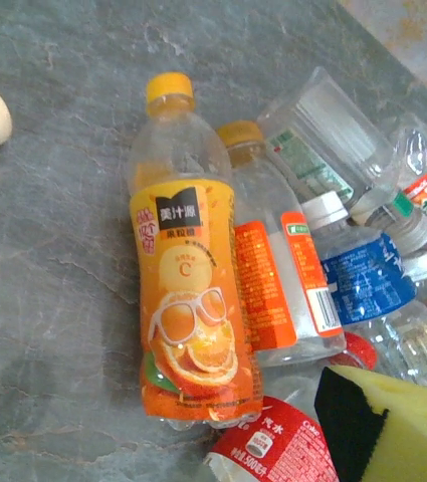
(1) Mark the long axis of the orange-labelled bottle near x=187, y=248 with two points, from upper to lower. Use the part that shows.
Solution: x=168, y=73 and x=206, y=427
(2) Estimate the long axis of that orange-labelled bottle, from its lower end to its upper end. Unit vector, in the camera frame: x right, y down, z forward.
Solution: (-0.12, -0.96, 0.24)
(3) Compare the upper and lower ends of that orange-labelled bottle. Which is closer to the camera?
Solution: lower
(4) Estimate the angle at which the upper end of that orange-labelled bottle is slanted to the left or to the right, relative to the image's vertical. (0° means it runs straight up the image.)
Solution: left by 6°
